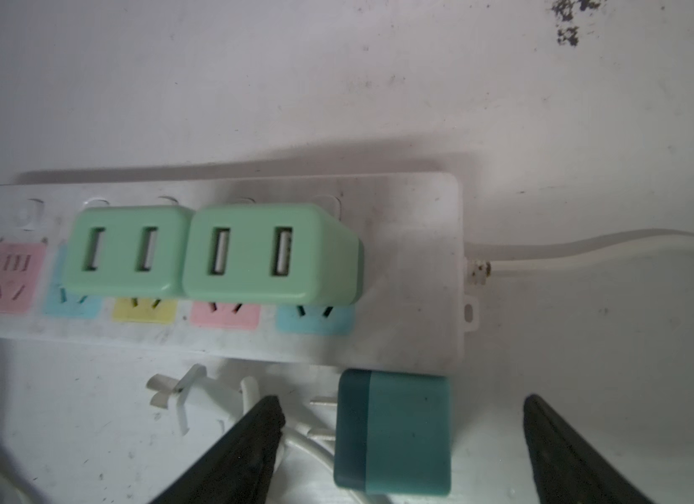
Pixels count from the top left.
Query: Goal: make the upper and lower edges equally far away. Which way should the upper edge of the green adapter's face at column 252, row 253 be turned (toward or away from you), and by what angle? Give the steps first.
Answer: Normal (right, down, forward): x=-0.31, y=-0.15, z=-0.94
Result: turn it 10 degrees toward me
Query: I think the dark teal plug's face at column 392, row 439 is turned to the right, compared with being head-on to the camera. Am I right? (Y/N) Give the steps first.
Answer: Normal (right, down, forward): x=-0.31, y=-0.19, z=-0.93
Result: N
